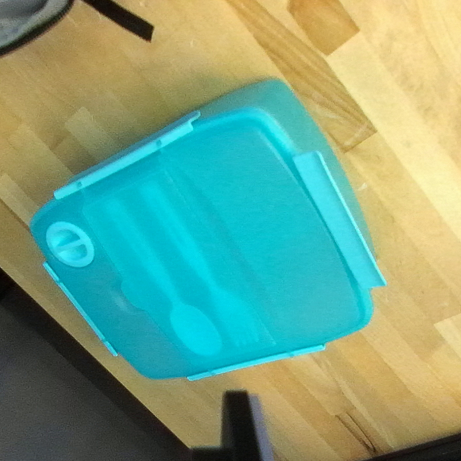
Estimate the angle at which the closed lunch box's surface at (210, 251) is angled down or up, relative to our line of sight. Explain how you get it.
Normal (right, down, forward): (-0.23, 0.59, -0.78)
Result: 39 degrees down

